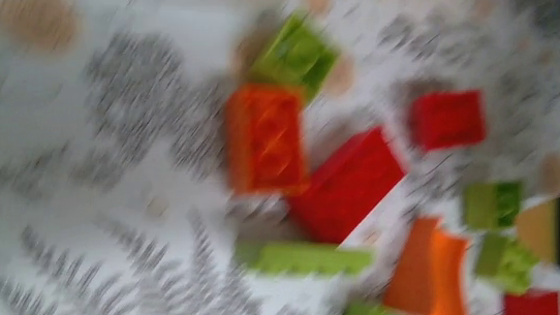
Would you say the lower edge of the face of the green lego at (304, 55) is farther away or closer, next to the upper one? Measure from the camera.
Closer

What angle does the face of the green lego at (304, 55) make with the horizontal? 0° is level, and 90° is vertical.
3 degrees

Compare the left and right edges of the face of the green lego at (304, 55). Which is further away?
Right

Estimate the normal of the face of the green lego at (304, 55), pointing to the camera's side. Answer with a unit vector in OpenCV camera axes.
(0.47, -0.11, -0.88)

